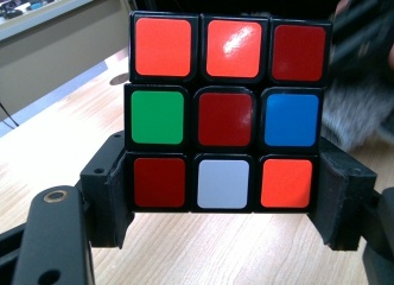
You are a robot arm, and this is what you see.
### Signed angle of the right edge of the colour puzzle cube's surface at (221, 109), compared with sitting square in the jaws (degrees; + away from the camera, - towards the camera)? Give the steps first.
Normal (right, down, forward): (0.02, 0.23, -0.97)
Line between the fingertips: (1.00, 0.00, 0.04)
Result: -1

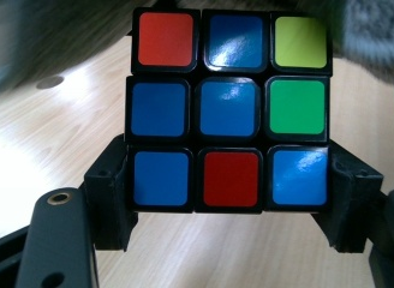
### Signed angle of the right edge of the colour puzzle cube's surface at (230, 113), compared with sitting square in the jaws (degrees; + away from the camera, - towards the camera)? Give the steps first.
Normal (right, down, forward): (-0.02, -0.02, -1.00)
Line between the fingertips: (1.00, 0.00, 0.02)
Result: -2

